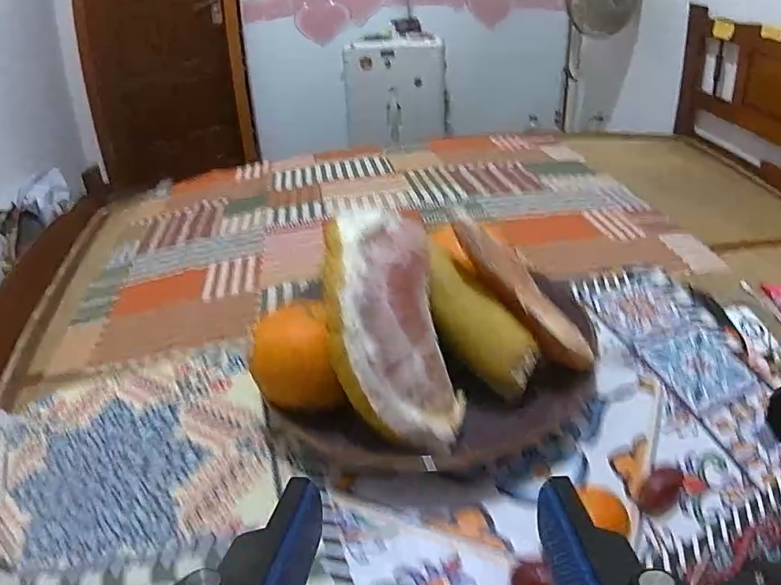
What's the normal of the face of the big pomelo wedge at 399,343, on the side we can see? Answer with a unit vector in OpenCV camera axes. (0.49, -0.30, -0.82)
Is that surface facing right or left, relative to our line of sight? Right
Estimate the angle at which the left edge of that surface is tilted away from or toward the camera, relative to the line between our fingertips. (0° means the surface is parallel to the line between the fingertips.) 34° toward the camera
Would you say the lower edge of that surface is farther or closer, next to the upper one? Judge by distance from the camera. Closer
